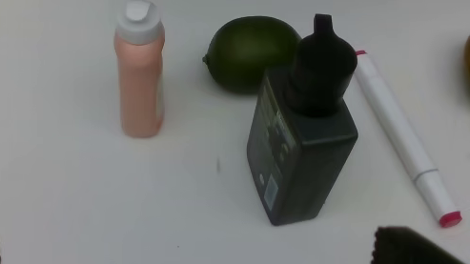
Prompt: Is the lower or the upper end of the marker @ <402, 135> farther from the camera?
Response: Upper

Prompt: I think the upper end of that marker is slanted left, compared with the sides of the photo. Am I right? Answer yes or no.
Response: Yes

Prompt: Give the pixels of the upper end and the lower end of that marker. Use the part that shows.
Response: <355, 52> and <453, 225>

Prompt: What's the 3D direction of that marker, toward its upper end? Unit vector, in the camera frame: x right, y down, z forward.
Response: x=-0.29, y=-0.81, z=0.51

